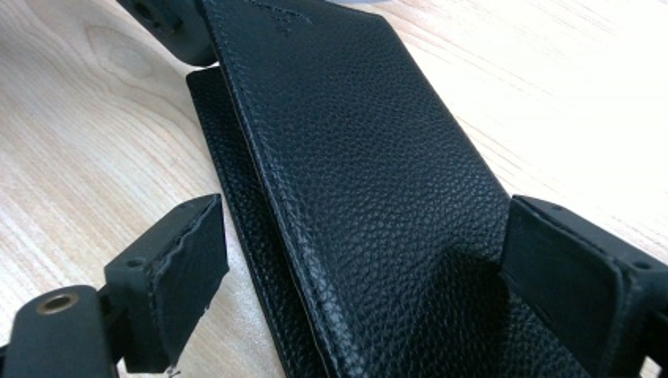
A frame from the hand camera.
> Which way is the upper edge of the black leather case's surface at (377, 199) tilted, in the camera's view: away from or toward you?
away
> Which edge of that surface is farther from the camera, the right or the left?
right
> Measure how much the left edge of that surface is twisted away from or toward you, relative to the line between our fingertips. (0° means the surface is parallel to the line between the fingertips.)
18° toward
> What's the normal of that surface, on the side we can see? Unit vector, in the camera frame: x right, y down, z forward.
(0.32, -0.49, -0.81)
